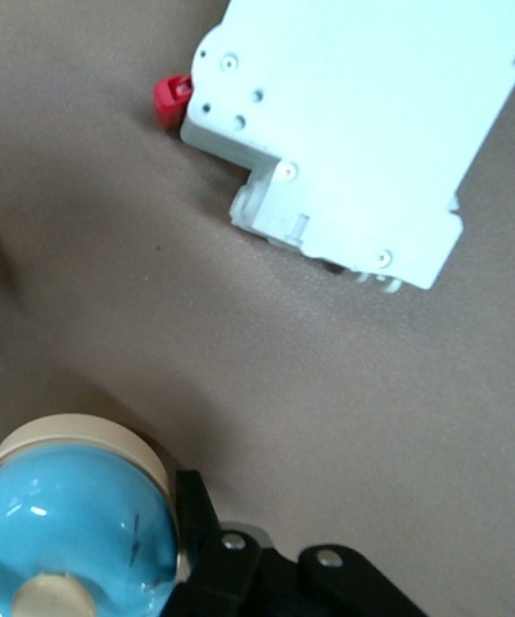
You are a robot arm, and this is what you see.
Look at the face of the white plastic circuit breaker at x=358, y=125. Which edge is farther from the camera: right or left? right
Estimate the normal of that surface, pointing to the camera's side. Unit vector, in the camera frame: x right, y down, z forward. (0.19, 0.20, -0.96)
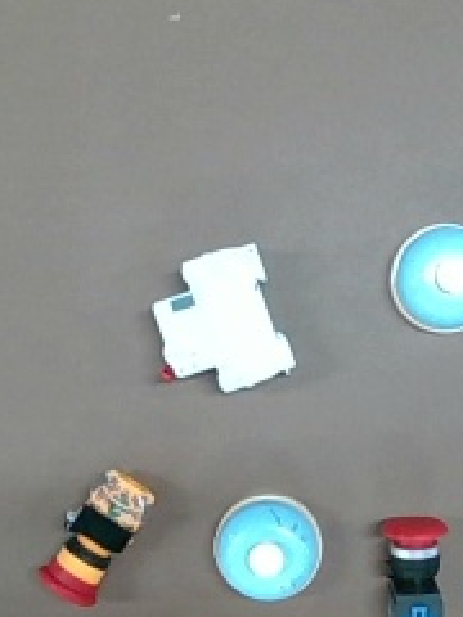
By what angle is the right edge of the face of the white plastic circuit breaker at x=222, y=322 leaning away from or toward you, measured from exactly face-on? 5° toward
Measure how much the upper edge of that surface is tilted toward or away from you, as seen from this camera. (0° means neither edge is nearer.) 1° away
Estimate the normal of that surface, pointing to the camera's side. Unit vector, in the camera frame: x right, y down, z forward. (-0.07, -0.03, -1.00)
